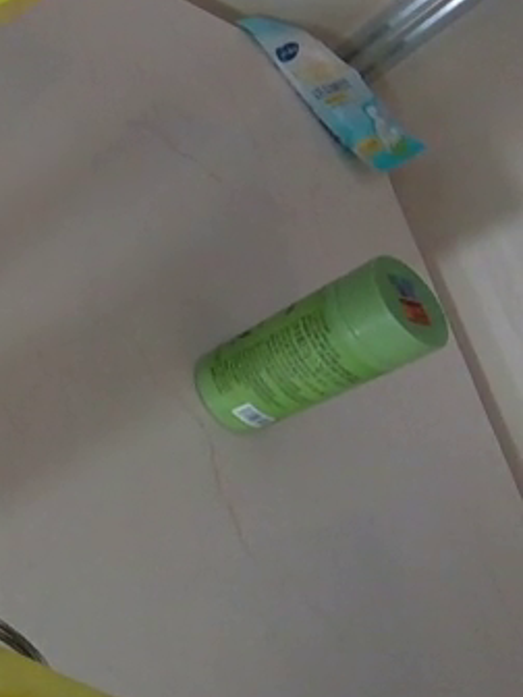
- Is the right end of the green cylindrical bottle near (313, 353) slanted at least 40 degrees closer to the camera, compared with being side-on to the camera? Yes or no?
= No
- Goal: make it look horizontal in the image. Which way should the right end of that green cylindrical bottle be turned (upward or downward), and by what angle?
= Turn it down by 28 degrees
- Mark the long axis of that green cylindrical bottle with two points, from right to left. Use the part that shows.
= (430, 289) and (207, 409)
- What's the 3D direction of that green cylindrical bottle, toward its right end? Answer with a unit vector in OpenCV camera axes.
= x=0.73, y=-0.47, z=-0.50
